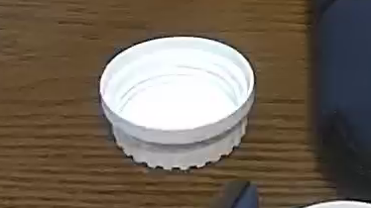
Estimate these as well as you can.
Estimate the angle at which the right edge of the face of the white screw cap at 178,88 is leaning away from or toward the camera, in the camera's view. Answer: toward by 4 degrees
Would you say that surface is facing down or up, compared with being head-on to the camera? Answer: up
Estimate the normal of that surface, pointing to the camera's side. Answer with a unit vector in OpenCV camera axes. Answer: [-0.04, -0.76, -0.64]
